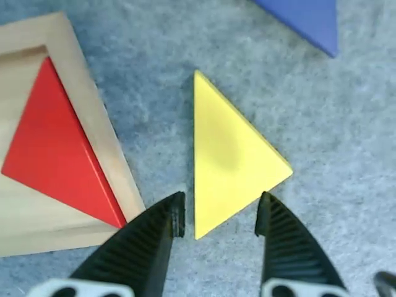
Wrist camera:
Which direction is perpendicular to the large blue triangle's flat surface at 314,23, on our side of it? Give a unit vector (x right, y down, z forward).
x=-0.07, y=0.47, z=-0.88
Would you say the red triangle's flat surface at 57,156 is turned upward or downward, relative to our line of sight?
Down
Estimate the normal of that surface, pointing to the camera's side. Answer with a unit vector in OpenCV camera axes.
x=-0.05, y=0.48, z=-0.88
